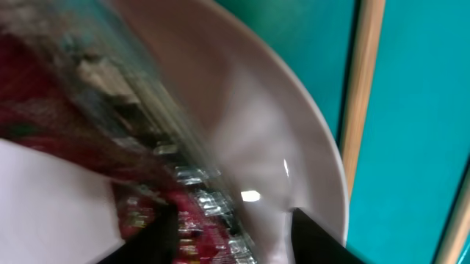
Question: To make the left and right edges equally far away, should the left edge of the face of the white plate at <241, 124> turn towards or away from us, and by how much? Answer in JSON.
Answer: {"turn": "away", "degrees": 4}

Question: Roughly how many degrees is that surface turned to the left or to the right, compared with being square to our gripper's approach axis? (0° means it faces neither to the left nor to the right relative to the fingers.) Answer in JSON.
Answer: {"direction": "right", "degrees": 3}

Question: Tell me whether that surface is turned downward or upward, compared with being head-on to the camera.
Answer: down

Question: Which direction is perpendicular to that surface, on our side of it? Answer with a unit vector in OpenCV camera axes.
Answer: x=0.05, y=0.35, z=-0.94

